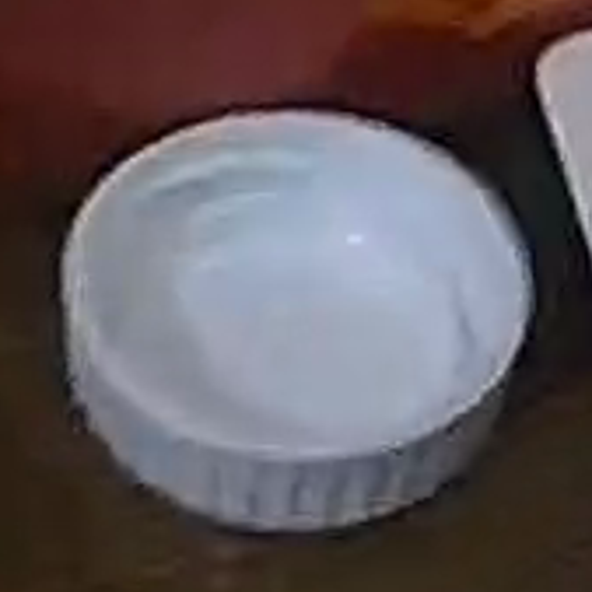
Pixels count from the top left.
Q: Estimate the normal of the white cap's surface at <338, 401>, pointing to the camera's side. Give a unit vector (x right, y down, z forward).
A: [0.06, -0.59, -0.81]
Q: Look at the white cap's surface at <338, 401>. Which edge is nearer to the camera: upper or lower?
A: The lower edge.
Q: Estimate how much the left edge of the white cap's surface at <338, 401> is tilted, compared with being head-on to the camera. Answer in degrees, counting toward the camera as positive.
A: 5
